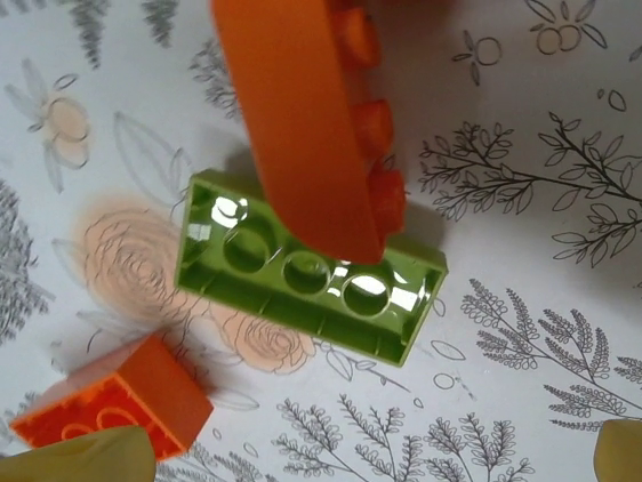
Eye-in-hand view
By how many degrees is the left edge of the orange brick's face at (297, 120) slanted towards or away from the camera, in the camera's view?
away by 14 deg
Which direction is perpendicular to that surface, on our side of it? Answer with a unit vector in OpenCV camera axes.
x=-0.20, y=0.35, z=-0.91
